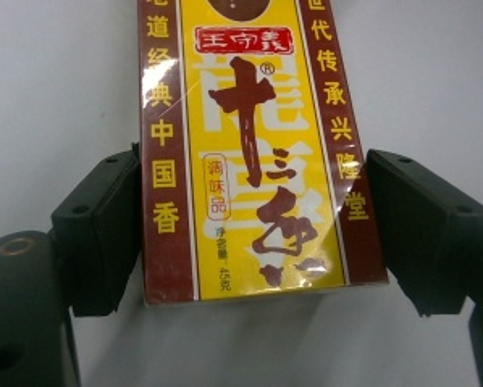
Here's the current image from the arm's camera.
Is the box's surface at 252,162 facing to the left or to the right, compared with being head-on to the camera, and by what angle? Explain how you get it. Normal (right, down, forward): [0.16, -0.28, -0.95]
Result: Right by 12 degrees
